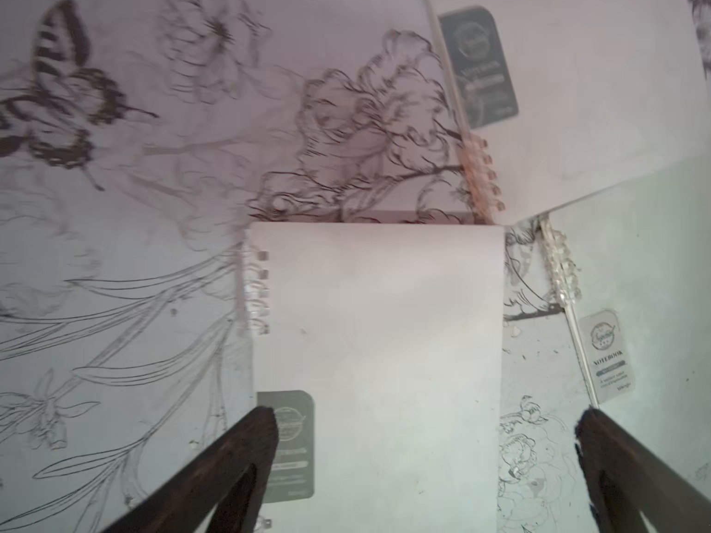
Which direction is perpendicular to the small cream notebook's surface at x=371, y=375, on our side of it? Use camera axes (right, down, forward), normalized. [-0.05, 0.07, -1.00]
